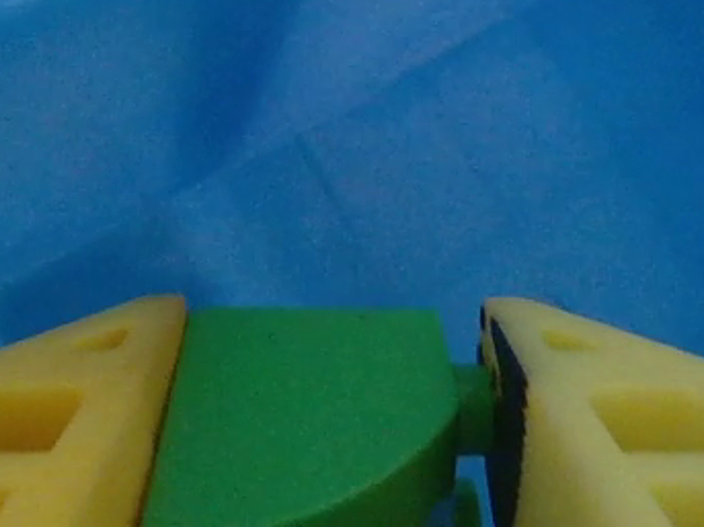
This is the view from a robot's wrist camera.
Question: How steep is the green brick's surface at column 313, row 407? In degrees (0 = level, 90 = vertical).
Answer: 45°.

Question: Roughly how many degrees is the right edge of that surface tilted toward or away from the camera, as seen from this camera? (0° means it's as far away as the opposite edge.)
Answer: Away from the camera by 5°.

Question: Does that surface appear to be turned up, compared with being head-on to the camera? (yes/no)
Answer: Yes.

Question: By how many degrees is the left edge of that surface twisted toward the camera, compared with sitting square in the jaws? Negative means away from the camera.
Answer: 5

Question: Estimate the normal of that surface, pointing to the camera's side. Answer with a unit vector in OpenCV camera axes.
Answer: x=0.09, y=-0.78, z=-0.62

